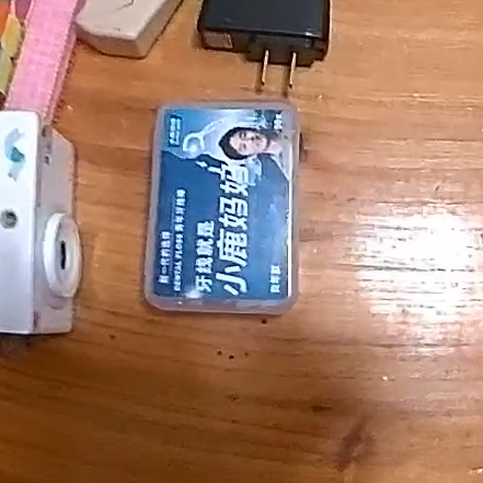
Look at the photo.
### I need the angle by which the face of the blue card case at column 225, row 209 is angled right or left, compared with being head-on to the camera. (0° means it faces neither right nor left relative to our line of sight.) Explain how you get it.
Normal (right, down, forward): [-0.08, -0.12, -0.99]
Result: Left by 6°

